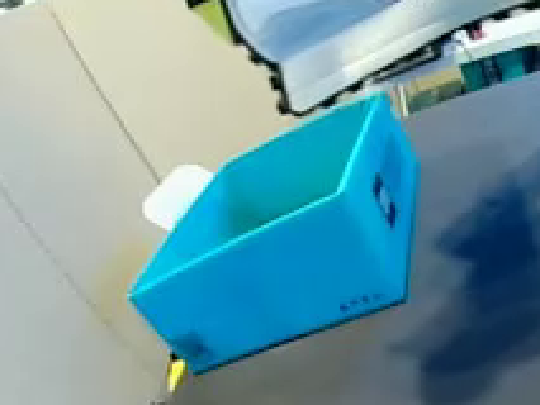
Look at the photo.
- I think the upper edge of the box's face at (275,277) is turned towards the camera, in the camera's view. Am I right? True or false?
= True
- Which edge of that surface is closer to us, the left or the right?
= The right edge
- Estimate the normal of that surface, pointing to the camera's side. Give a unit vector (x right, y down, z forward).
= (-0.23, 0.48, -0.85)
